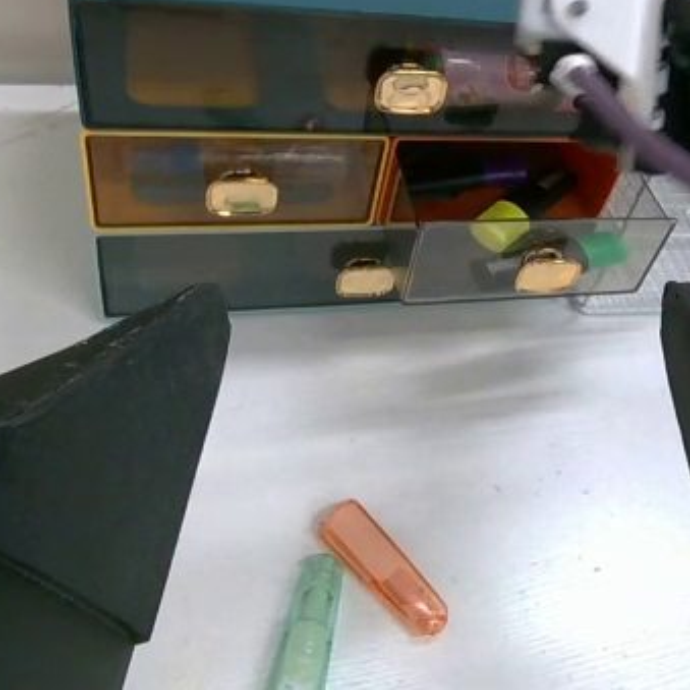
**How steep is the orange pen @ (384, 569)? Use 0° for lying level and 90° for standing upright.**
3°.

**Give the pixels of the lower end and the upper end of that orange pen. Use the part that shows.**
(440, 630) and (331, 511)

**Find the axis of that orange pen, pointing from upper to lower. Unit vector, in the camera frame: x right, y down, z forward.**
[0.67, 0.66, -0.33]

